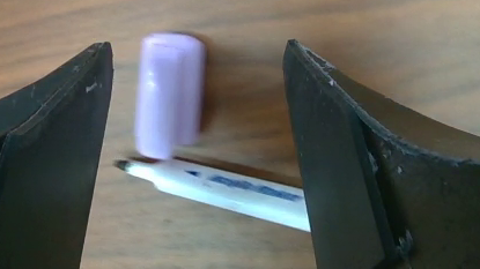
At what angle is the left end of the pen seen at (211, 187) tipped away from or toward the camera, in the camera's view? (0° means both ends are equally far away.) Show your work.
Ends: left (115, 161); right (311, 213)
Axis, right to left (right, down, forward): [-0.96, -0.20, 0.20]
Result: 14 degrees away from the camera
